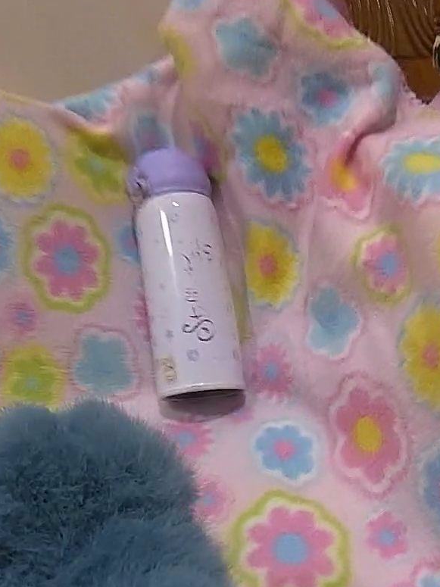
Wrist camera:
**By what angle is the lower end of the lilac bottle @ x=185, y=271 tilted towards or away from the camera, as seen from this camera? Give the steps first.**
Ends: lower x=200, y=395; upper x=165, y=148
Axis, upper to lower (right, down, forward): (0.12, 0.95, -0.30)
Result: 21° towards.

